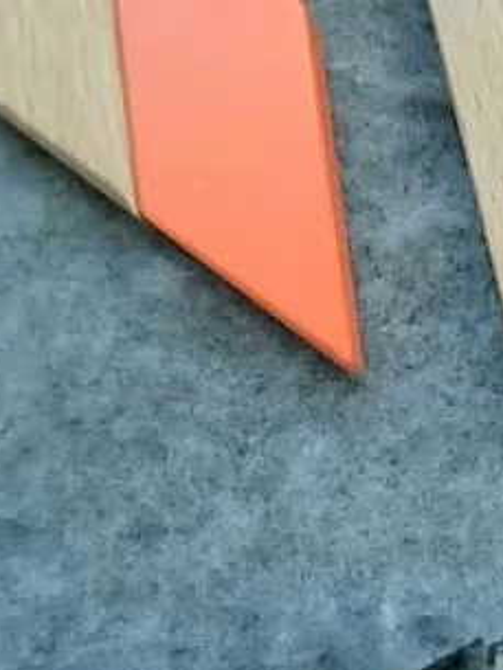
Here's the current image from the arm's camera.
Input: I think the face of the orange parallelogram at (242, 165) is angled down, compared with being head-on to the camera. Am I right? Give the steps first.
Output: Normal (right, down, forward): [-0.29, -0.21, -0.93]
Result: no
